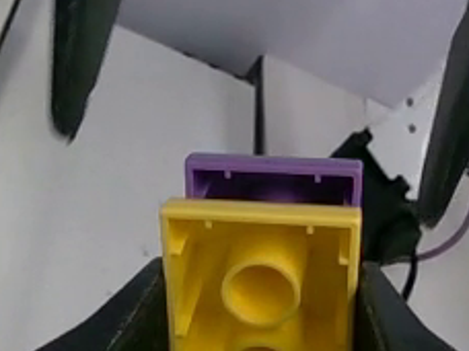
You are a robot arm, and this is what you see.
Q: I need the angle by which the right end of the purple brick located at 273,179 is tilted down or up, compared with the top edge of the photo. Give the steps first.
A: Ends: right 361,182; left 185,175
Result: 2 deg down
